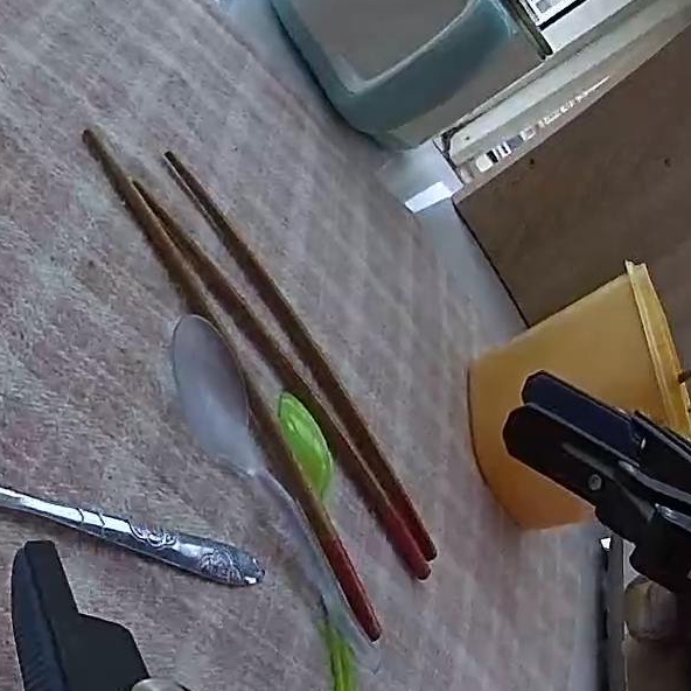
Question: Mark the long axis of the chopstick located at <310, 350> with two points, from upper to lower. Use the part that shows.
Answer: <165, 152> and <431, 562>

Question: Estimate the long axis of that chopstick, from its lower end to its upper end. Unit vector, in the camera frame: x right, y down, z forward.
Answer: [-0.52, -0.79, -0.32]

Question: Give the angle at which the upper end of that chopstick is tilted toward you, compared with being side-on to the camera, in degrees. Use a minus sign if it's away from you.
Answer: 20

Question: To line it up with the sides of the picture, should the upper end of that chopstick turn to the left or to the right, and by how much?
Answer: turn it 33 degrees right

